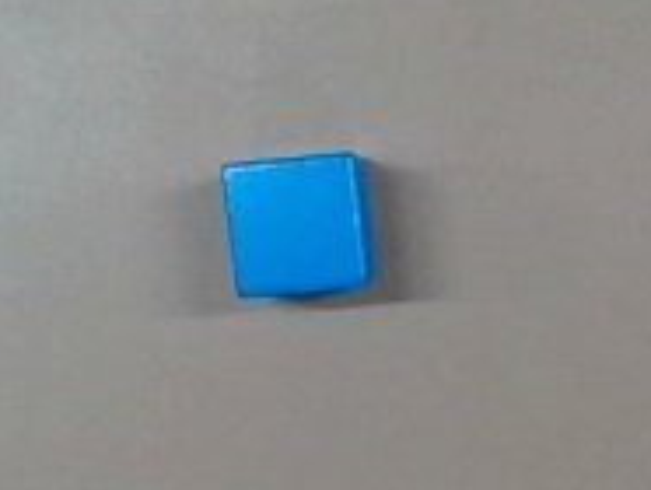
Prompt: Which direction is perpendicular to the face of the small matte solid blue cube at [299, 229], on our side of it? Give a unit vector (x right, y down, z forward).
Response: [-0.10, -0.01, -0.99]

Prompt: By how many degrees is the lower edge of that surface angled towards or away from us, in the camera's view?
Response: 1 degree towards

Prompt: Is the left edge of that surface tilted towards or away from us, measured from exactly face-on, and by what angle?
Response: 7 degrees away

